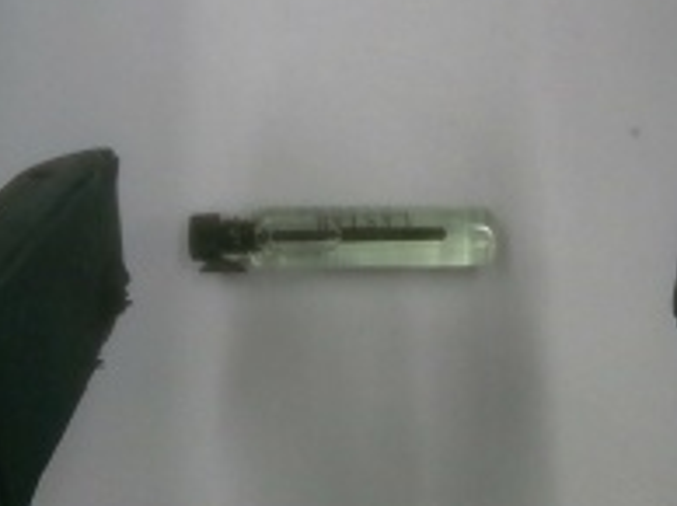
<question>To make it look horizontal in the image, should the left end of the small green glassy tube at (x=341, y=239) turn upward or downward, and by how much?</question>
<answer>Turn it up by 1 degree.</answer>
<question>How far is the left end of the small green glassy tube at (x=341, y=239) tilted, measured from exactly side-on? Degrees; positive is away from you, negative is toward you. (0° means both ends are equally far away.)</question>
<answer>-6</answer>
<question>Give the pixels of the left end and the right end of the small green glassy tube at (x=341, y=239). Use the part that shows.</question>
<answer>(x=190, y=243) and (x=492, y=235)</answer>
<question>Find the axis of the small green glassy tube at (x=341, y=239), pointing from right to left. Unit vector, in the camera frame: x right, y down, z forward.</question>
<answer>x=-0.99, y=0.03, z=-0.10</answer>
